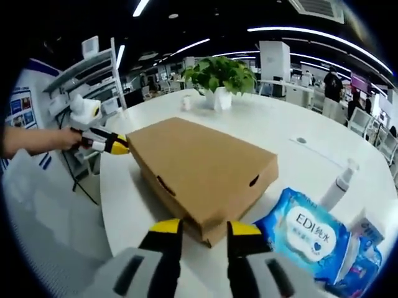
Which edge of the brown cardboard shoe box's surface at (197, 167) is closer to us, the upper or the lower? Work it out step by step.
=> Normal (right, down, forward): x=-0.12, y=-0.82, z=-0.56
Result: lower
